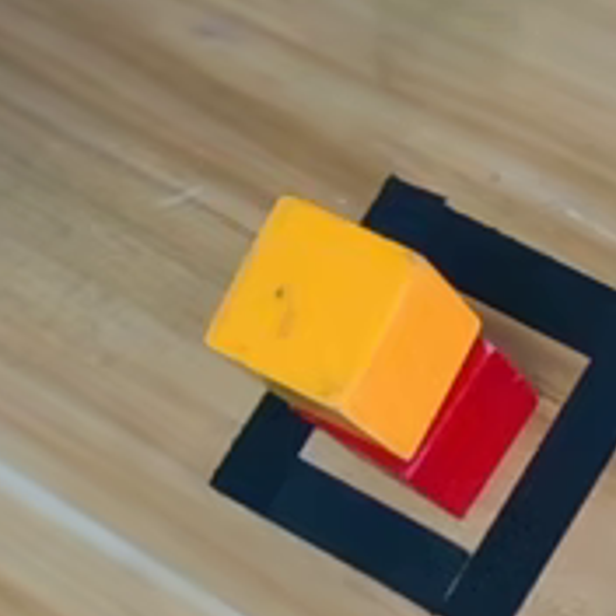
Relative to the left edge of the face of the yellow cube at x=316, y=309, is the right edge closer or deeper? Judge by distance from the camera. closer
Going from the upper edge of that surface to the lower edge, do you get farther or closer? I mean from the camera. closer
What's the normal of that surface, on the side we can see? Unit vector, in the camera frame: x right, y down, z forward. (-0.41, -0.42, -0.81)
